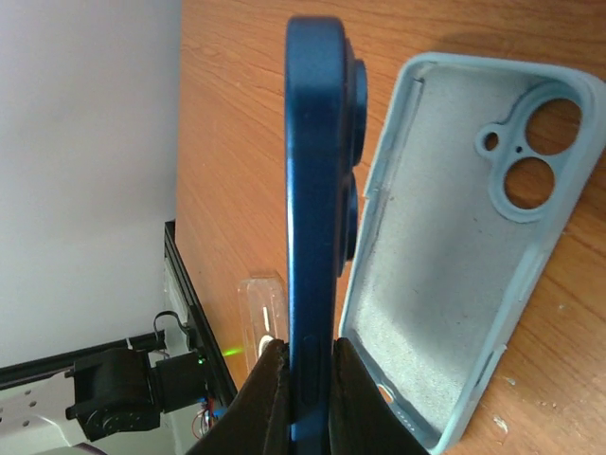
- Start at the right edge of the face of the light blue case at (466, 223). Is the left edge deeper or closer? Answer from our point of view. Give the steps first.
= Normal (right, down, forward): x=-0.87, y=0.10, z=-0.49
Result: Deeper.
